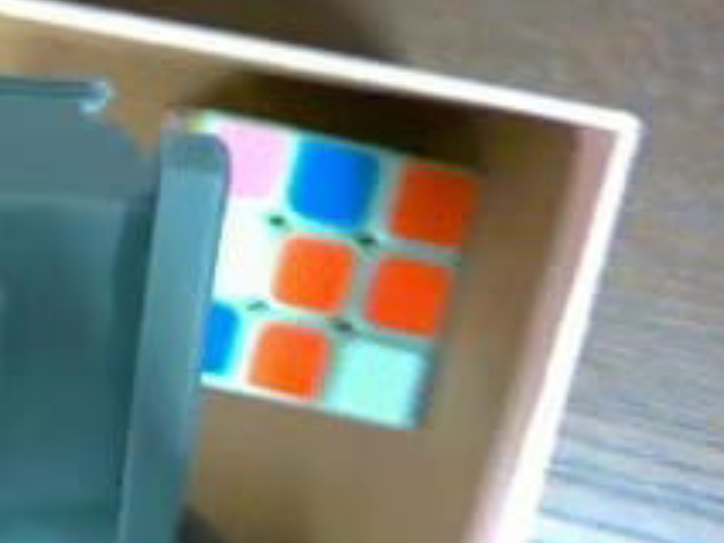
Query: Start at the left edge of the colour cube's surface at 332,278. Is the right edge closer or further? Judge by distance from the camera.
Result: Further.
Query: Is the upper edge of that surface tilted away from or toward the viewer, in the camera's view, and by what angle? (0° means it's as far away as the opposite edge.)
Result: 12° toward.
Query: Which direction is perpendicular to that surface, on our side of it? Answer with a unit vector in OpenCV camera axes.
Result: (0.27, 0.20, -0.94)
